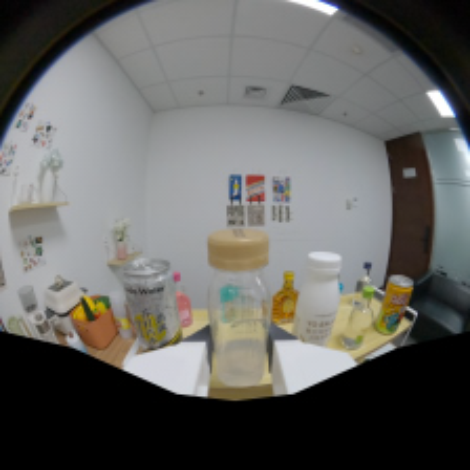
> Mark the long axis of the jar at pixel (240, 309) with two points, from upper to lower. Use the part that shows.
(237, 230) and (242, 385)
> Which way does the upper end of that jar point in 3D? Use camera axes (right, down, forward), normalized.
[-0.04, -1.00, -0.09]
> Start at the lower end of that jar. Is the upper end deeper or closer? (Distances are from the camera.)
closer
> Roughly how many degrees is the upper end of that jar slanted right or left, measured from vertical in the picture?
2° left
